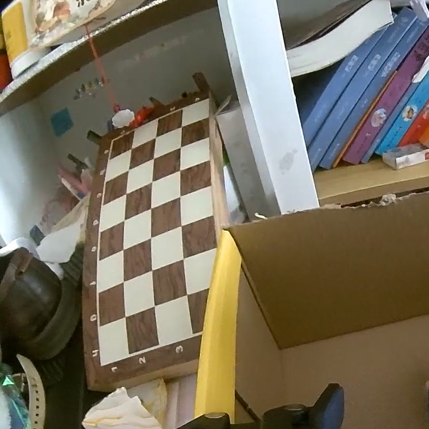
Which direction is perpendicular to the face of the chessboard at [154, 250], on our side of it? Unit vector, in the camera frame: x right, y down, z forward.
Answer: x=-0.36, y=-0.50, z=-0.78
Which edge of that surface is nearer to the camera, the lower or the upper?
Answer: The lower edge.
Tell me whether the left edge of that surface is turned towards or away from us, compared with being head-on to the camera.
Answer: Away from us.
